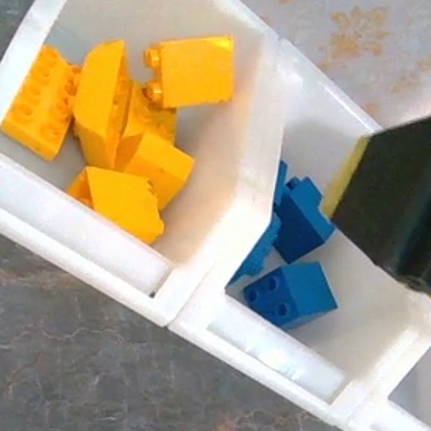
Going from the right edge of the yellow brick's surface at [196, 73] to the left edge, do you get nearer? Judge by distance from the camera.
yes
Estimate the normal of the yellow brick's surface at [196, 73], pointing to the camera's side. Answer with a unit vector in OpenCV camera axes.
x=0.17, y=0.27, z=-0.95
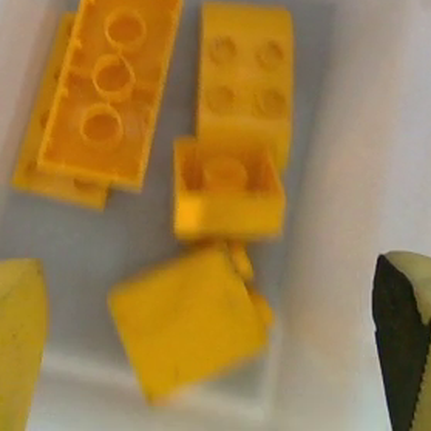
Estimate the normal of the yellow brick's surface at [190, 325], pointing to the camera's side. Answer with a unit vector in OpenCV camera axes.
x=0.12, y=0.05, z=-0.99
